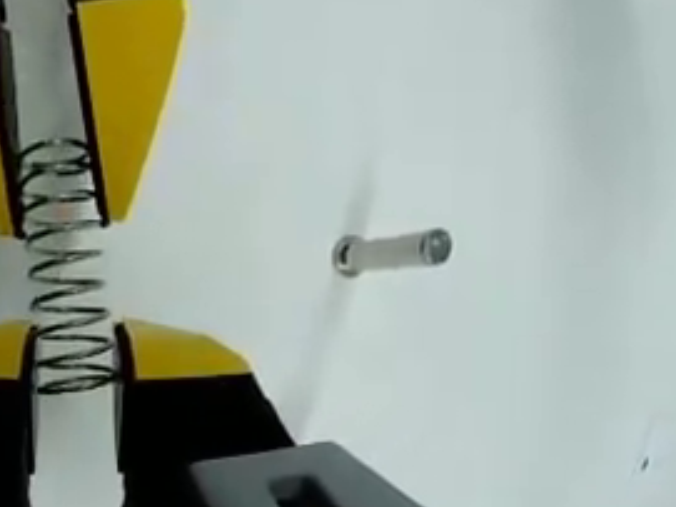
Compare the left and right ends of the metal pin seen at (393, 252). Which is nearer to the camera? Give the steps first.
Ends: right (452, 245); left (333, 257)
Axis, left to right (right, down, forward): x=0.49, y=-0.02, z=-0.87
Result: right
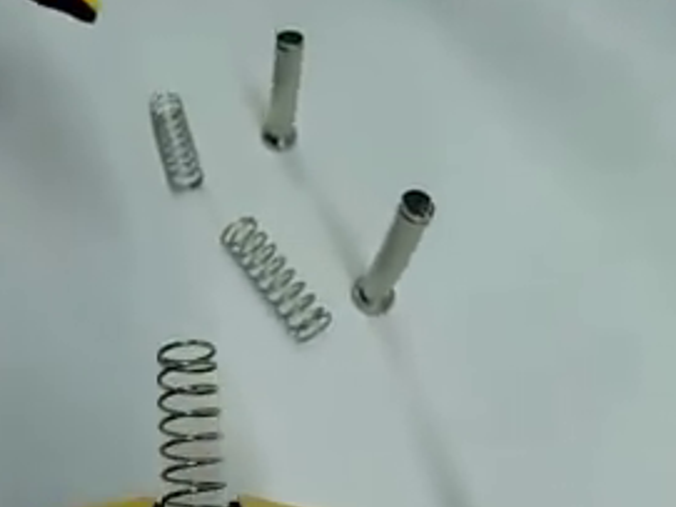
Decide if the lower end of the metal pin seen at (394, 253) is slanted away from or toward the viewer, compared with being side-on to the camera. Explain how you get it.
Ends: lower (364, 312); upper (423, 192)
Axis, upper to lower (right, down, forward): x=-0.20, y=0.55, z=0.81
Result: away
